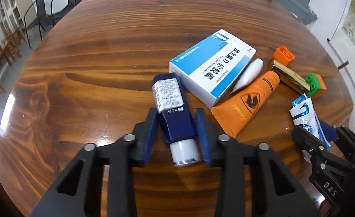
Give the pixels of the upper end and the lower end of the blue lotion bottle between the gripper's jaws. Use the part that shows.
x=162, y=74 and x=189, y=165
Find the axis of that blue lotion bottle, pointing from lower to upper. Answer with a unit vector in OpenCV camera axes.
x=-0.27, y=-0.90, z=0.34
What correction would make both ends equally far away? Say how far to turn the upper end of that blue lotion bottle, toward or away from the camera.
Turn it 18 degrees toward the camera.
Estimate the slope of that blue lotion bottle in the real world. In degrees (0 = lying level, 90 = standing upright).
3 degrees.
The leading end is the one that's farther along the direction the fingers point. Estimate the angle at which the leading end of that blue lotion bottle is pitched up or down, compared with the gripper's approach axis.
40 degrees up.
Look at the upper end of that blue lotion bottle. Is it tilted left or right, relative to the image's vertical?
Left.
